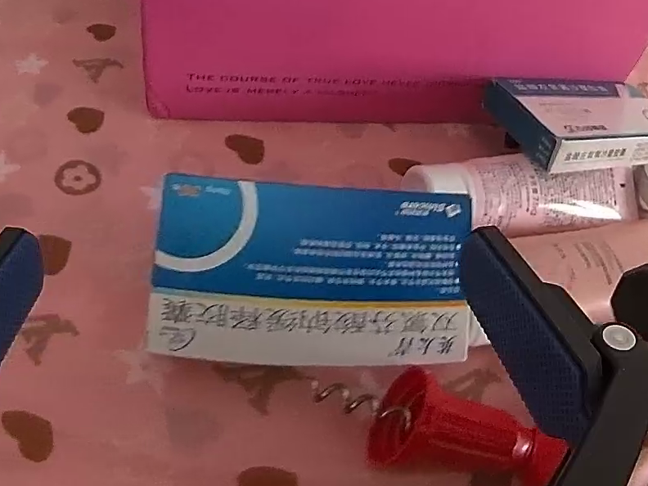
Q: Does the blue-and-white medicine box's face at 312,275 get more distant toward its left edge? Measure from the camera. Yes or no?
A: No
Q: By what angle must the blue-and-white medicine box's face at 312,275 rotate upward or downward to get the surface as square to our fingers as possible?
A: Turn it down by 35 degrees
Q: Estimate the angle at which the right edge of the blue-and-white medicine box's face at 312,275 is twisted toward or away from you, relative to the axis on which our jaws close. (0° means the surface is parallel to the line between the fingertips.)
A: Away by 2 degrees
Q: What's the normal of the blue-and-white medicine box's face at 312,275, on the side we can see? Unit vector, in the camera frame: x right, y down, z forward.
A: x=0.18, y=-0.03, z=-0.98
